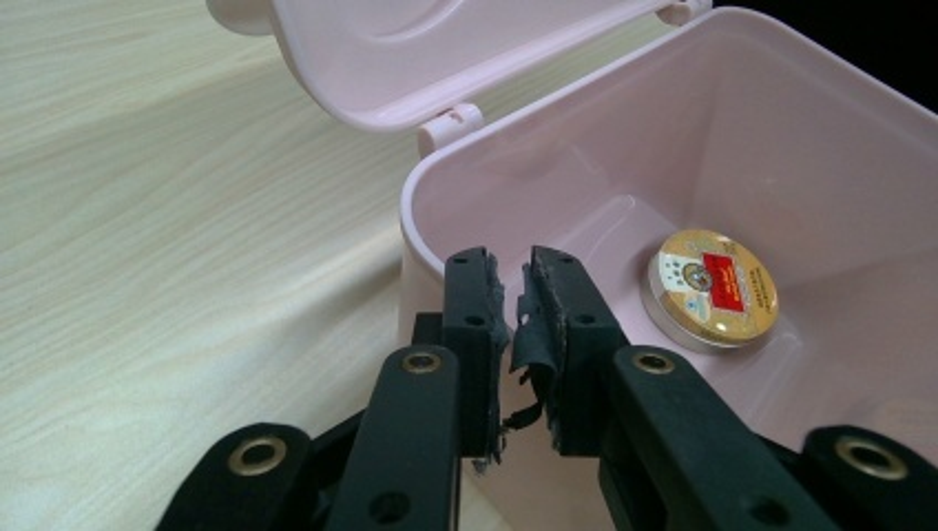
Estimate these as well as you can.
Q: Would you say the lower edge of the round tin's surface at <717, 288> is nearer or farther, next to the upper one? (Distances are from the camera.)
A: Nearer.
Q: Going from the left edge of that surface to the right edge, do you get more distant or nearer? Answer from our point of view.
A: More distant.
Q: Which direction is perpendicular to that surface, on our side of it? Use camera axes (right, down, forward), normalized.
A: (0.15, -0.50, -0.85)
